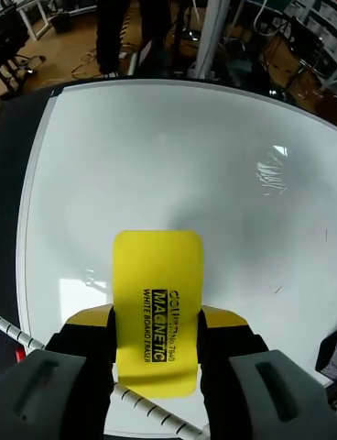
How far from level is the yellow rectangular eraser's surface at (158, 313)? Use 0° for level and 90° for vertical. 1 degree
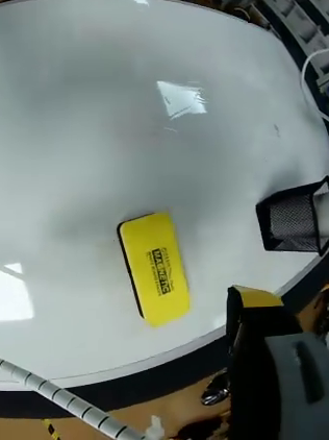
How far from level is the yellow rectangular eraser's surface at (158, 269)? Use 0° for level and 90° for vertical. 1 degree
